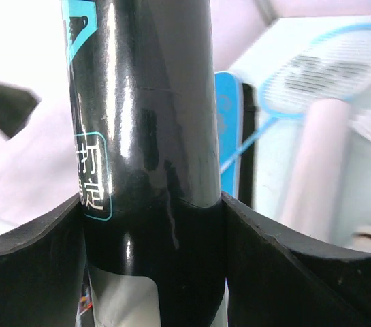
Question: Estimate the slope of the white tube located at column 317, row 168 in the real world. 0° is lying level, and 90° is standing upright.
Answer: 3 deg

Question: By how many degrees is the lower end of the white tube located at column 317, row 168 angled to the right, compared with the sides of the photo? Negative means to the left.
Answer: -10

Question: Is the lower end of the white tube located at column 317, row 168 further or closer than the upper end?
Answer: Closer

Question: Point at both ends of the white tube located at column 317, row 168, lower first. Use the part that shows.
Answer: column 305, row 236 and column 329, row 99

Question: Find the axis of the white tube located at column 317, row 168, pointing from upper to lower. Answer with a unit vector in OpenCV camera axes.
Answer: [-0.33, 0.86, -0.40]

